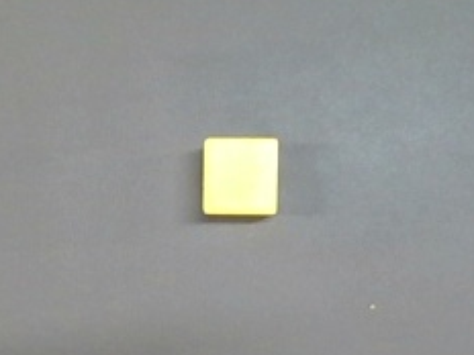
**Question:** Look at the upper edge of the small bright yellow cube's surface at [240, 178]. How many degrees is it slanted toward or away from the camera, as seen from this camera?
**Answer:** away by 2°

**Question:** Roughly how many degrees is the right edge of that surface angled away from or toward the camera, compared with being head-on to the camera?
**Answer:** toward by 3°

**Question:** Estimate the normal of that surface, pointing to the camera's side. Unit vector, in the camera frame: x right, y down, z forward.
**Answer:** [-0.05, -0.03, -1.00]

